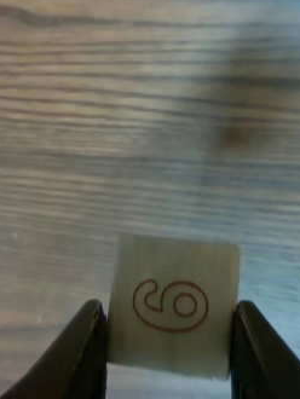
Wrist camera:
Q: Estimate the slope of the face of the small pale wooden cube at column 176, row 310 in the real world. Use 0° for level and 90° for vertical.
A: 26°
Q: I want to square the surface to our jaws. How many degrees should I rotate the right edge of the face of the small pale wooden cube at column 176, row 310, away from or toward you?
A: turn it 5° away from me
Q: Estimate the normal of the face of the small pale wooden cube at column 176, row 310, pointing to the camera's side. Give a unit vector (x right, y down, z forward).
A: (-0.13, -0.11, -0.99)
